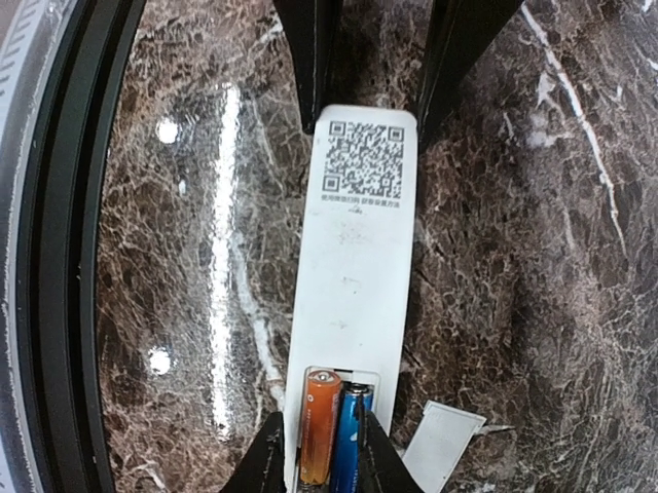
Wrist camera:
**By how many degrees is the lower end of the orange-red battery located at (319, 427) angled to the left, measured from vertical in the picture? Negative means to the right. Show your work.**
Ends: lower (312, 484); upper (325, 370)
Result: 6

